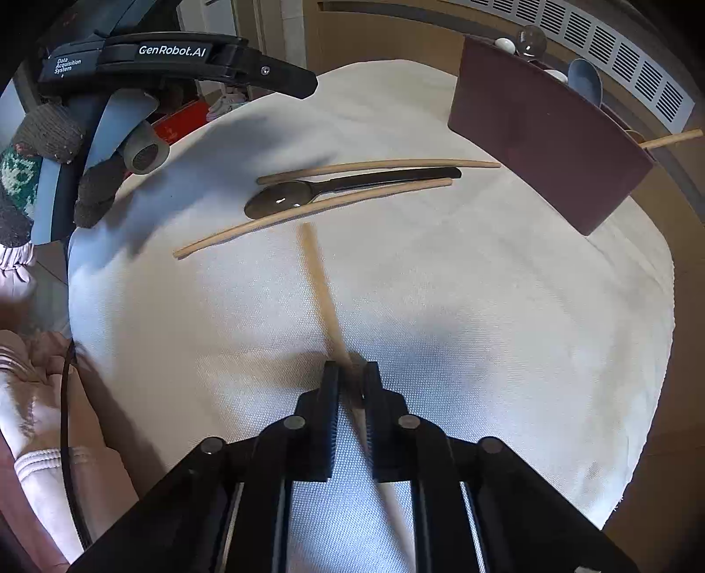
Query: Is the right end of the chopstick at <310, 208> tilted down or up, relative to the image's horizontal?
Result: Up
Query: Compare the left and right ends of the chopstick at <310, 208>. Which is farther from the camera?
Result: Right
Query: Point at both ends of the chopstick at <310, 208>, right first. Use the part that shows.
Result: <453, 179> and <173, 256>
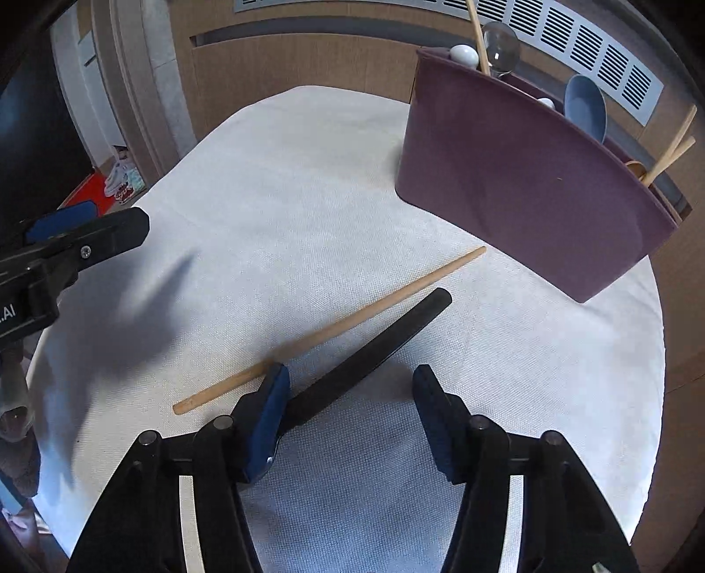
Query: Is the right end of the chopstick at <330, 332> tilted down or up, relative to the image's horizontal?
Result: Up
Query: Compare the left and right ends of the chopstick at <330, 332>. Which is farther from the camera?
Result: Right
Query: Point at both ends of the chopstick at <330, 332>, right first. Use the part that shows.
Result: <486, 247> and <173, 410>
